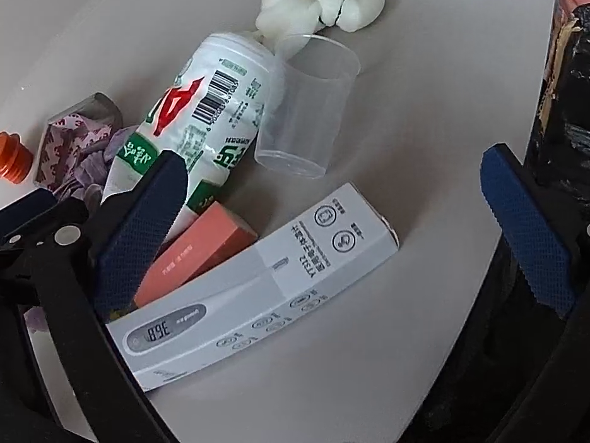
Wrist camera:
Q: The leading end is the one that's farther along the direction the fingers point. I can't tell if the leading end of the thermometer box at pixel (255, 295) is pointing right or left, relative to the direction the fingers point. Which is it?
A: Right.
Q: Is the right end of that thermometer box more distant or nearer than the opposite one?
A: Nearer.
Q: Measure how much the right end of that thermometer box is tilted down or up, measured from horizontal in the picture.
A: Up by 29 degrees.
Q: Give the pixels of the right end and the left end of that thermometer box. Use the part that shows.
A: (382, 214) and (121, 358)
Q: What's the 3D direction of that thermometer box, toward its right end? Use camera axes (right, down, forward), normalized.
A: x=0.82, y=-0.55, z=-0.11
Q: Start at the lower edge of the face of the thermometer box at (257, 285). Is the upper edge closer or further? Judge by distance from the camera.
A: Further.
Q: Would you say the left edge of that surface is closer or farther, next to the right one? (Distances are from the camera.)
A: Farther.
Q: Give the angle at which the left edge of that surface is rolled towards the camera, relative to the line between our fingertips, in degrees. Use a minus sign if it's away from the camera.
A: -15
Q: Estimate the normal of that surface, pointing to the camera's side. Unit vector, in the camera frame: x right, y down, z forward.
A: x=-0.34, y=-0.30, z=-0.89
